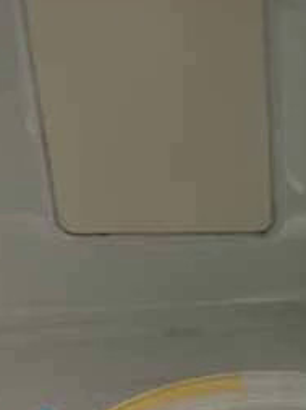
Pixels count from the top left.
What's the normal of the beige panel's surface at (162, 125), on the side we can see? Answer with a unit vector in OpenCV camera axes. [-0.03, 0.21, -0.98]
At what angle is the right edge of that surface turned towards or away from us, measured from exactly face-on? towards us by 1 deg
